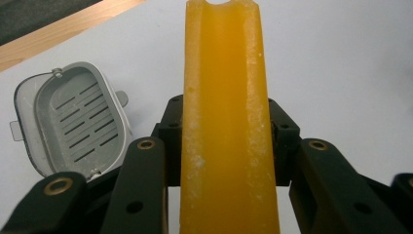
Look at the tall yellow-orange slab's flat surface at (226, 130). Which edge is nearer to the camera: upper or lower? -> Lower.
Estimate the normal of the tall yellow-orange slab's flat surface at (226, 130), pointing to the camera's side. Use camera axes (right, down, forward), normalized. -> x=0.00, y=-0.28, z=-0.96
